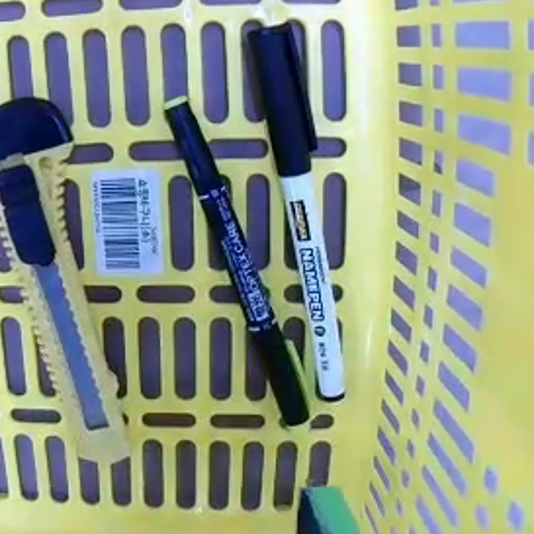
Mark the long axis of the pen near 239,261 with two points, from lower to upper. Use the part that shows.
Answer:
300,424 and 172,100
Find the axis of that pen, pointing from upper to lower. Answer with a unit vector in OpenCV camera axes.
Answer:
[0.34, 0.90, 0.27]
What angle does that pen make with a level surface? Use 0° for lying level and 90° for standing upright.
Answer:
1 degree.
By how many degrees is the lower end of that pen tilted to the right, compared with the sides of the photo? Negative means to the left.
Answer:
22
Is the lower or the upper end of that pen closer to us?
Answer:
Upper.
